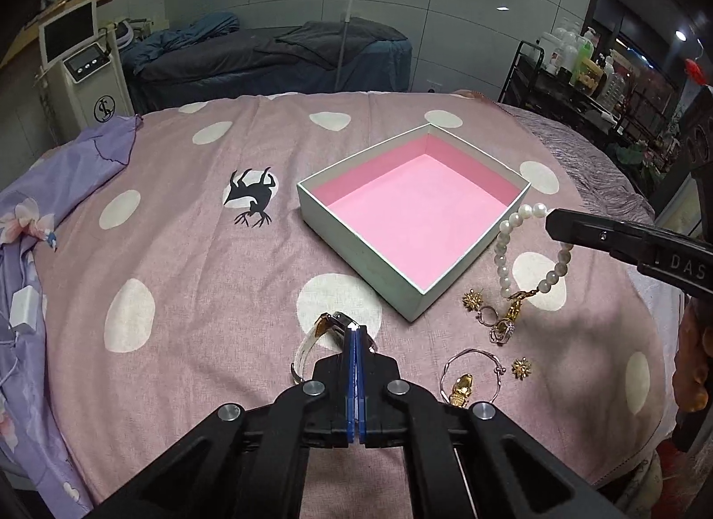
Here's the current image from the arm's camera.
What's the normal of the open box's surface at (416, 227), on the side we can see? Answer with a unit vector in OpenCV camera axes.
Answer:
[0.01, -0.56, -0.83]
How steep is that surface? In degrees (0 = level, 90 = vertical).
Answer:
5°
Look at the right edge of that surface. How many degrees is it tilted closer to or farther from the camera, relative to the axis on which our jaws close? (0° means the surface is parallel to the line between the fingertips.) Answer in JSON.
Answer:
{"direction": "none", "degrees": 0}
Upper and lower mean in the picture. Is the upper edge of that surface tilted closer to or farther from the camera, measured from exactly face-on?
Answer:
Farther
